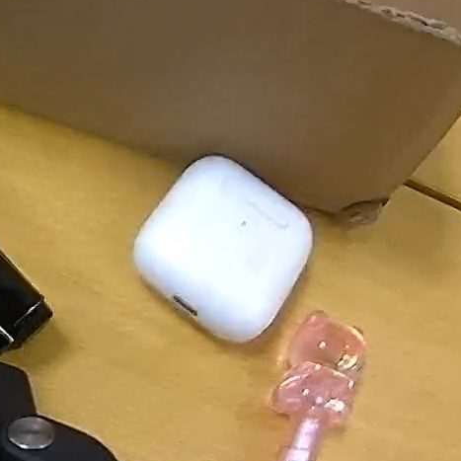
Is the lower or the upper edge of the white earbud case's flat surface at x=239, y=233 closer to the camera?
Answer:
the lower edge
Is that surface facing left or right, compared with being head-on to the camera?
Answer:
right
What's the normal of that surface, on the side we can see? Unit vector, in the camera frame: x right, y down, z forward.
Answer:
[0.34, -0.41, -0.85]
